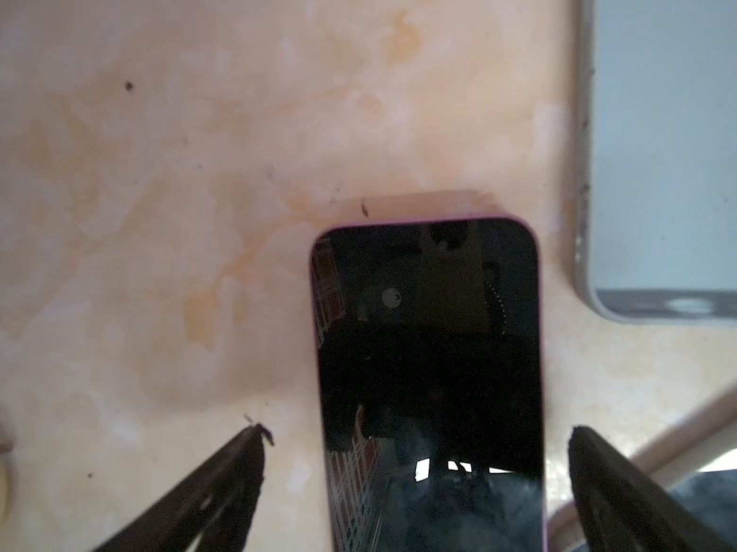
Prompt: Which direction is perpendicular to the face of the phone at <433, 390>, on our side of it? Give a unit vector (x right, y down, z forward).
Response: (-0.27, 0.12, -0.96)

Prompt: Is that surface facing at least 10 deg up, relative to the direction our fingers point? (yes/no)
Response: Yes.

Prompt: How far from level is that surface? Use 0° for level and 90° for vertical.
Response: 2 deg.

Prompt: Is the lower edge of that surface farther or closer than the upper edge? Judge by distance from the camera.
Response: Farther.

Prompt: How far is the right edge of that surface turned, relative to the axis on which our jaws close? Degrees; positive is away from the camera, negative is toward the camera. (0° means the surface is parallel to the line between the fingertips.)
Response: -8

